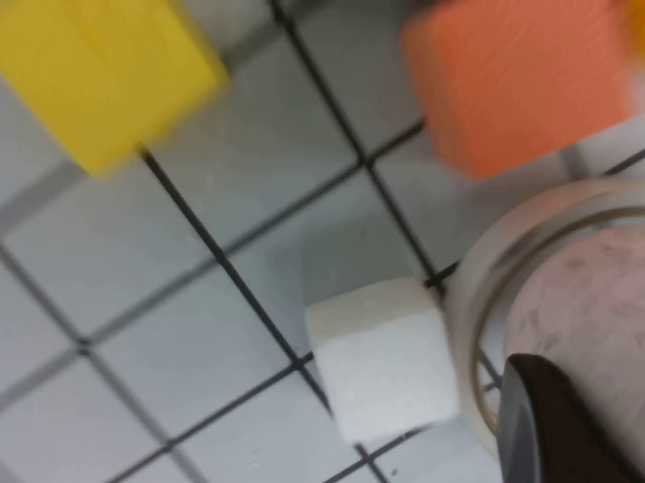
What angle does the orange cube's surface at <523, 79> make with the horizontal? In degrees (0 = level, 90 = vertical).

4°

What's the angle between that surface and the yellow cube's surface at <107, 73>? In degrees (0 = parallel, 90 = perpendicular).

3°

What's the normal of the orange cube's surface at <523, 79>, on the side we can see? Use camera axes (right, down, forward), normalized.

(0.01, 0.33, -0.94)

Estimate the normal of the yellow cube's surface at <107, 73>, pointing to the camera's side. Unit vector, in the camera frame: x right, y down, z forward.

(0.06, 0.37, -0.93)

